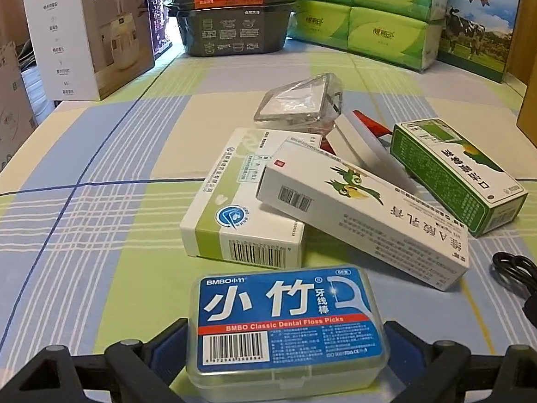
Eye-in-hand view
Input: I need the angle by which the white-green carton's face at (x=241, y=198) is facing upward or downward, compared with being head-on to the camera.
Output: 50 degrees up
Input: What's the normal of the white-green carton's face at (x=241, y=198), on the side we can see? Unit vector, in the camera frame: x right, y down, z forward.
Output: [-0.03, -0.76, -0.65]
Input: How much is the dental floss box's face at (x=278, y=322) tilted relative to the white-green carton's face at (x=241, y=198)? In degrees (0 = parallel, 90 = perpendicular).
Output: 1 degree
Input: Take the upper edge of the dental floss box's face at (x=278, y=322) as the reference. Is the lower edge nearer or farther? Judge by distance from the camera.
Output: nearer
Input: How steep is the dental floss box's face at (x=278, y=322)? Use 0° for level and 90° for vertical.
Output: 1 degree
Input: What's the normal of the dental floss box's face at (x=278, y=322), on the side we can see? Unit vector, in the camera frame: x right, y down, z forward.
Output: [-0.02, -0.77, -0.64]
